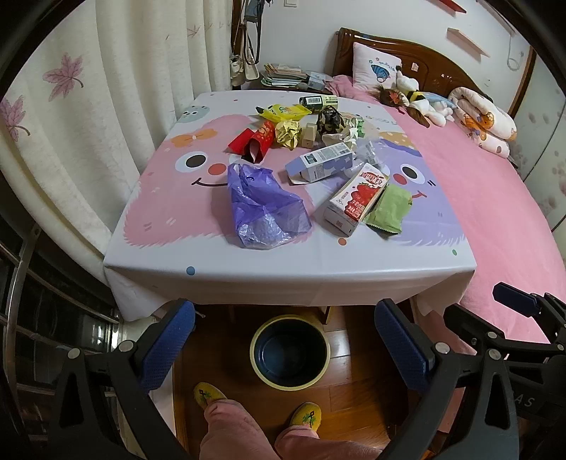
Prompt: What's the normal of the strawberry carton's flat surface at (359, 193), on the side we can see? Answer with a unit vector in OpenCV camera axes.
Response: [0.10, -0.55, -0.83]

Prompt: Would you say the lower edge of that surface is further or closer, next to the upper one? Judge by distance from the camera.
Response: closer

